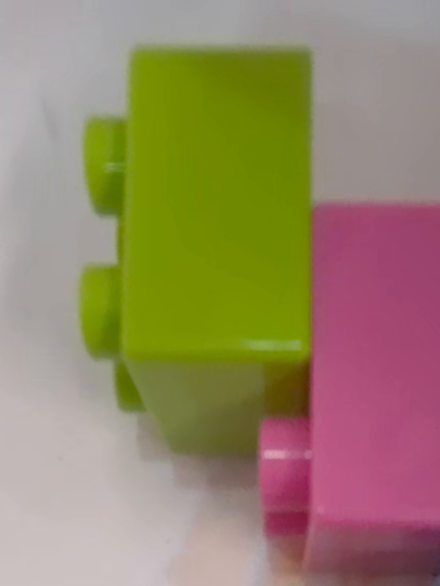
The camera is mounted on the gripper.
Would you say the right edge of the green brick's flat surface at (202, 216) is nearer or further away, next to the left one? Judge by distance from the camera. nearer
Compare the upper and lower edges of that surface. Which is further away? upper
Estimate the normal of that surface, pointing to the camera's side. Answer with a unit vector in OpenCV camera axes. (-0.11, -0.49, -0.87)
